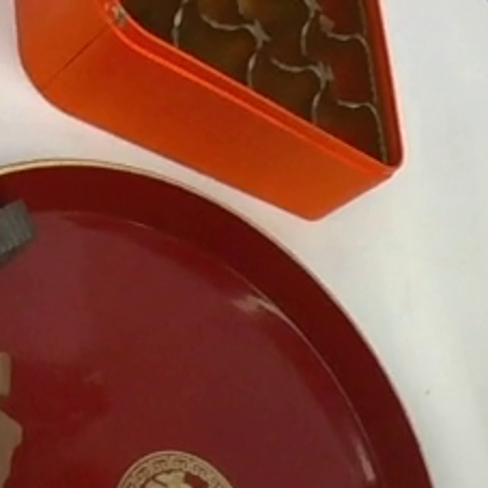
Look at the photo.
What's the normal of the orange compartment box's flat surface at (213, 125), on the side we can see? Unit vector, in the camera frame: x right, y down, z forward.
x=0.11, y=0.86, z=-0.51

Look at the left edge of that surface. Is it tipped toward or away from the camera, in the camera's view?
Toward the camera.

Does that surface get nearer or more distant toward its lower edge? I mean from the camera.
More distant.

